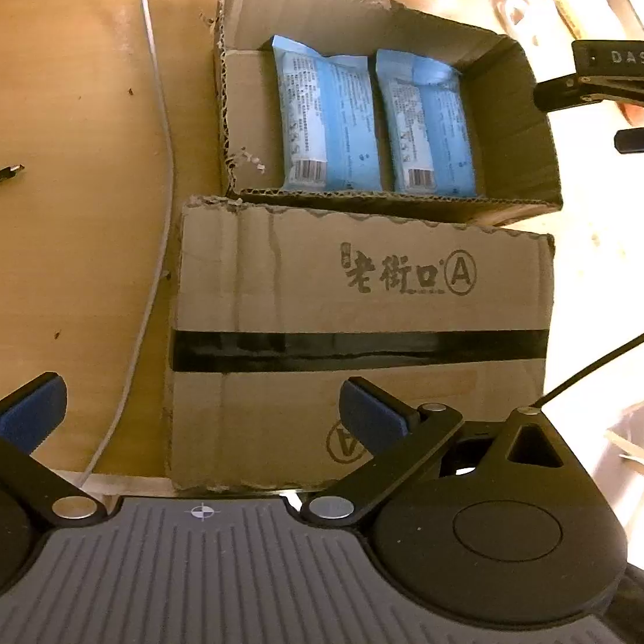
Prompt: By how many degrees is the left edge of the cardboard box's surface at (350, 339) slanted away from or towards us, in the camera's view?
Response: 24 degrees towards.

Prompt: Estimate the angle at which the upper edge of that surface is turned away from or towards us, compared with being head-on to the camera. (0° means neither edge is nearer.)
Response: 6 degrees towards.

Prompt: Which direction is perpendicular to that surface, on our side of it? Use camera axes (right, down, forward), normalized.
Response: x=0.34, y=0.05, z=-0.94

